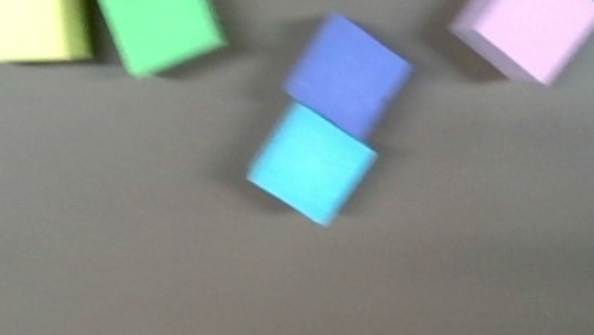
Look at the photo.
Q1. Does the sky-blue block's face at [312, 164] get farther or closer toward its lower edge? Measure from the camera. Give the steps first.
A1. Normal (right, down, forward): x=0.03, y=0.16, z=-0.99
Result: farther

